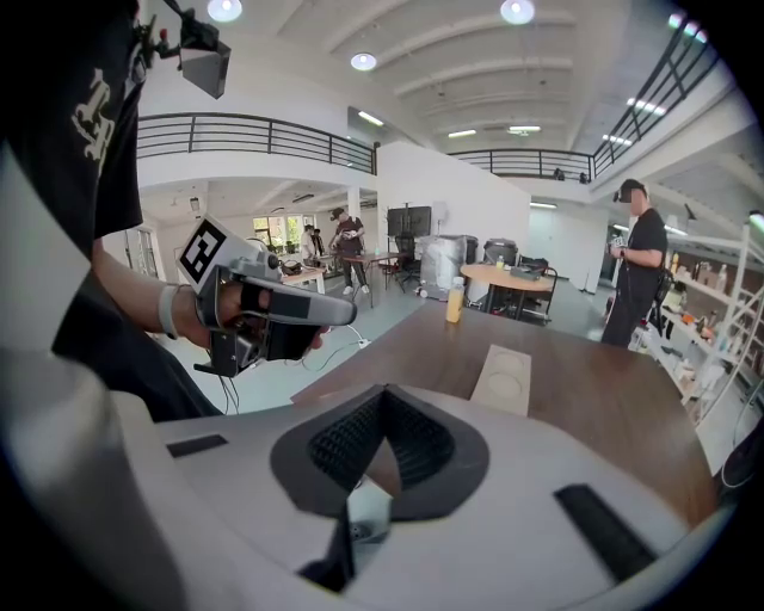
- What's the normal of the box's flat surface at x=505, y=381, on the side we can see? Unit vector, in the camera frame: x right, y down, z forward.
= [-0.04, -0.92, -0.39]
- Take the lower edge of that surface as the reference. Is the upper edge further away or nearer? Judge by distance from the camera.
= further away
